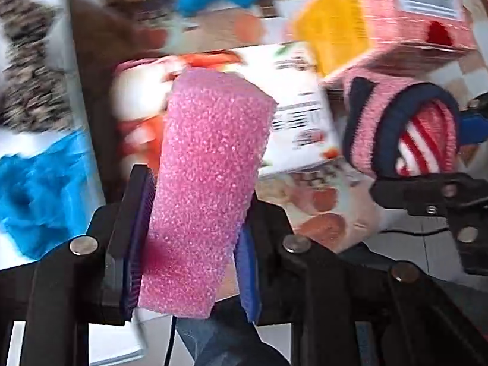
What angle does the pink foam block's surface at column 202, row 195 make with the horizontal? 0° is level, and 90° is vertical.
27 deg
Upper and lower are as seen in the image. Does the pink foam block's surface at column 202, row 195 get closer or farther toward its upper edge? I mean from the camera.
closer
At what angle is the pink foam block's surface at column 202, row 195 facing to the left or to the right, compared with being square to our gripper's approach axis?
0 deg
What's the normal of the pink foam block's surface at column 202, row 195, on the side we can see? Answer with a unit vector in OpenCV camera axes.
(0.15, 0.42, -0.90)
